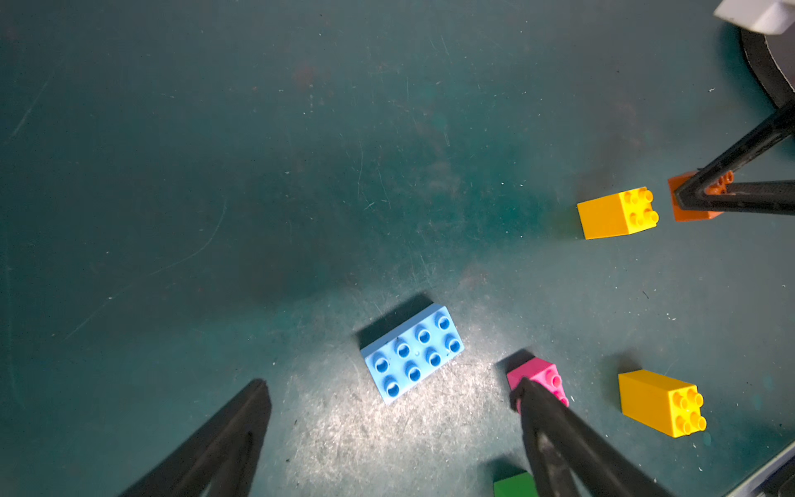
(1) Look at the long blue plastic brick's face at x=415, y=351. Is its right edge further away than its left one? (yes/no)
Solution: Yes
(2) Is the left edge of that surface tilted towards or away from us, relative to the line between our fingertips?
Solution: Towards us
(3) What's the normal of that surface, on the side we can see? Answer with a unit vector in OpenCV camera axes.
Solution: [0.28, -0.07, -0.96]
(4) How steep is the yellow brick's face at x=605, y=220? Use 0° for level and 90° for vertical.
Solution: 87°
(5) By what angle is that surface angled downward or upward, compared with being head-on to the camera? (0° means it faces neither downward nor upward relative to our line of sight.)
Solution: Downward by 11°
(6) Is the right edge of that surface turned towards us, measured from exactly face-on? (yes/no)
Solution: Yes
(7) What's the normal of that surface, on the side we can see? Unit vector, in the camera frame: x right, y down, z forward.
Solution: [-0.95, 0.19, -0.24]
